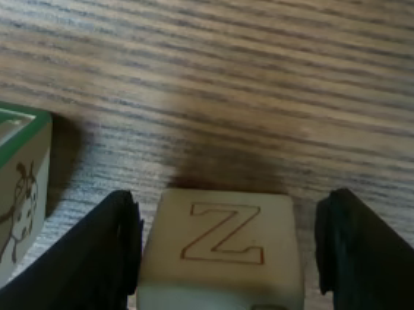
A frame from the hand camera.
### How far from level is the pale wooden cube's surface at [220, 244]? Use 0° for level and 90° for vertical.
88°

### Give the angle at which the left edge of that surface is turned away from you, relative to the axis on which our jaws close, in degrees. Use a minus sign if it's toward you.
-3

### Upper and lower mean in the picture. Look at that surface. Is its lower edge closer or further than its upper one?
closer

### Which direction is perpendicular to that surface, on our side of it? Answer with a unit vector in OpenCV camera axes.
x=0.04, y=-0.87, z=-0.49

